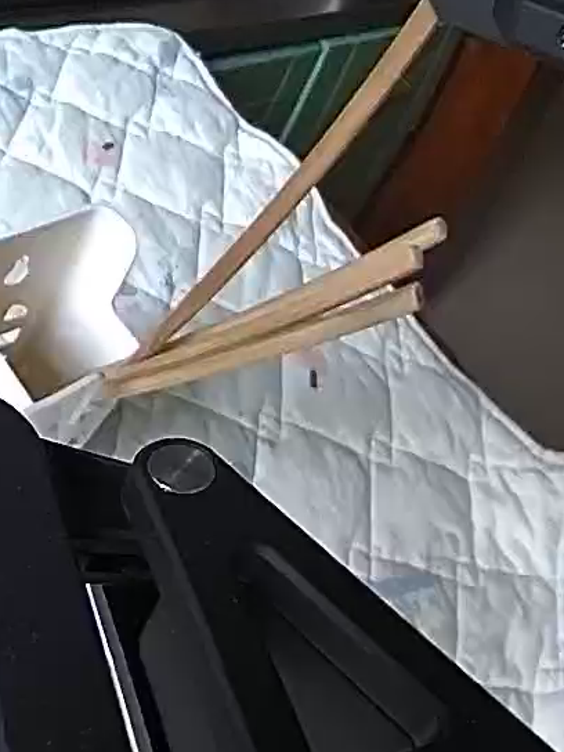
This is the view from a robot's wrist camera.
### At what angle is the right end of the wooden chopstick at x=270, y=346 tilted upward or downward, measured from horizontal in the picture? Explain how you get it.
Ends: right x=421, y=293; left x=114, y=388
Result: 17 deg up

